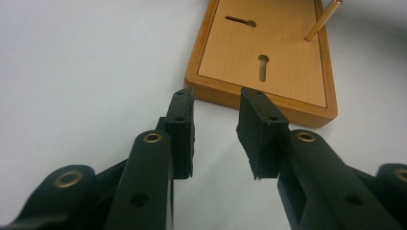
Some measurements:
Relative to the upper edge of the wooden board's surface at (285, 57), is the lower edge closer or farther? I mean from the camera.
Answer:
Closer.
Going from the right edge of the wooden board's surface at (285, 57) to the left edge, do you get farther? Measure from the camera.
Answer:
No.
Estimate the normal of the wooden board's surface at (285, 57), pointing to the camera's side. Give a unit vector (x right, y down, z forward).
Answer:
(0.14, -0.48, -0.87)
